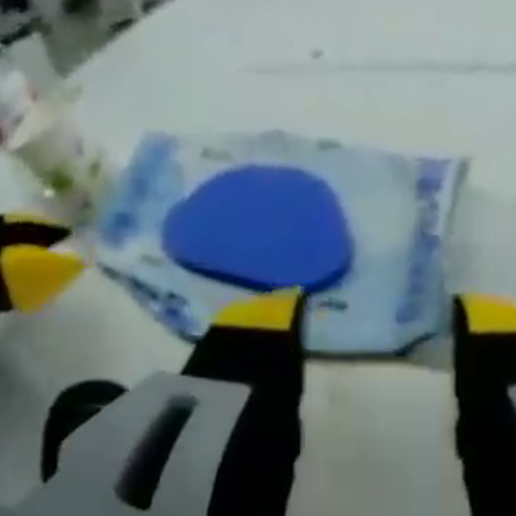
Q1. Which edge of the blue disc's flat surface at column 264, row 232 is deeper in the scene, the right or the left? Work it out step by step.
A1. Normal (right, down, forward): [-0.37, -0.48, -0.79]
Result: the left edge

